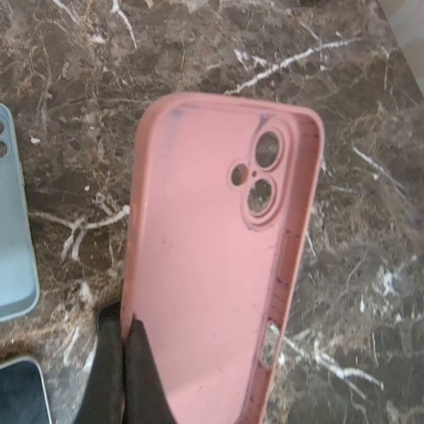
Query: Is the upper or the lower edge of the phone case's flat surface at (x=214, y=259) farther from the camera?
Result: The lower edge
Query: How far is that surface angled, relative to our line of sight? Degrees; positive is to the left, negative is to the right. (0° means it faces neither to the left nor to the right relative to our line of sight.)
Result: -39
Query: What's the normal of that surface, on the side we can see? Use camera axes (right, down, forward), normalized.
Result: (0.60, 0.22, -0.77)
